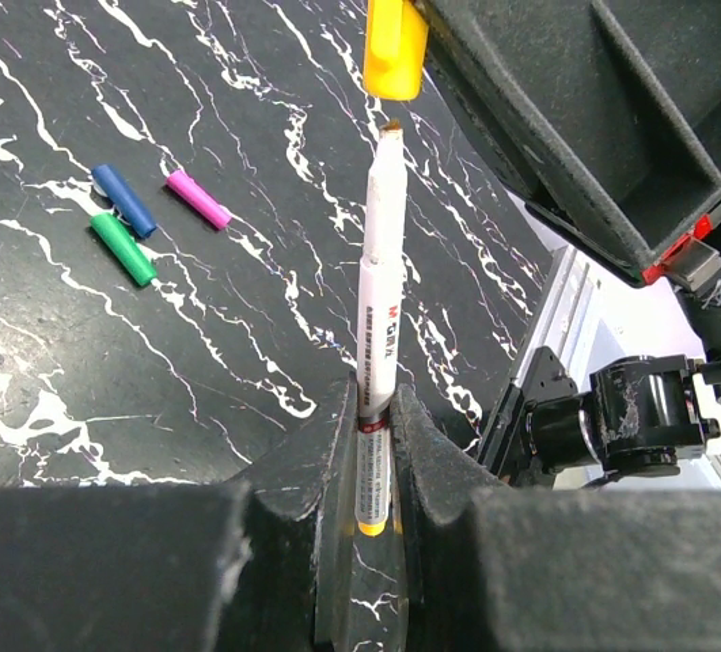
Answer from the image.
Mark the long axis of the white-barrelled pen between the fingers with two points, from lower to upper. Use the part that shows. column 368, row 535 and column 388, row 121
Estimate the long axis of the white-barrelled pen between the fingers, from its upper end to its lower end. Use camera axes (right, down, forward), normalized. (-0.02, 0.82, 0.58)
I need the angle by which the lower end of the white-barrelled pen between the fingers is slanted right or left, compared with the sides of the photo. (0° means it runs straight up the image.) Left by 3°
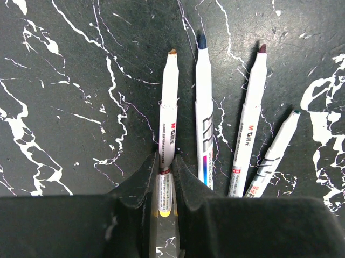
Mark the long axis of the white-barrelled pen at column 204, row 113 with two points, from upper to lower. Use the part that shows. column 202, row 34 and column 205, row 189
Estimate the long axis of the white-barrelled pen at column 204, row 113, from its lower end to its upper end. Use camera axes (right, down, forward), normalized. (-0.09, -0.87, -0.48)
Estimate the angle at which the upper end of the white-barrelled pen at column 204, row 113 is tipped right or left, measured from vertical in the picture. Left by 1°
